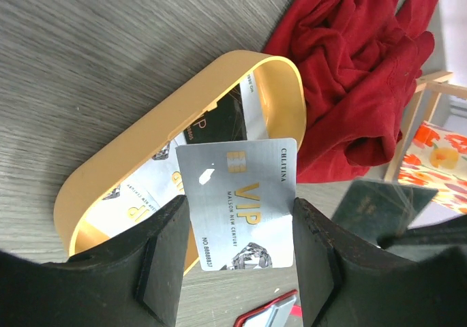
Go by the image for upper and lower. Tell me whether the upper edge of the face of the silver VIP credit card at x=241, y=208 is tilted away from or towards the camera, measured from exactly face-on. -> Towards.
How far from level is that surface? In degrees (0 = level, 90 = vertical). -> 43°.
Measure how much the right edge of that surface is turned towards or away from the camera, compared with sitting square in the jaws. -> Towards by 1°.
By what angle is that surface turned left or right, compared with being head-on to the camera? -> Left by 1°.
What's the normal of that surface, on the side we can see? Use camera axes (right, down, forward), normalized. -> x=-0.04, y=0.52, z=-0.85
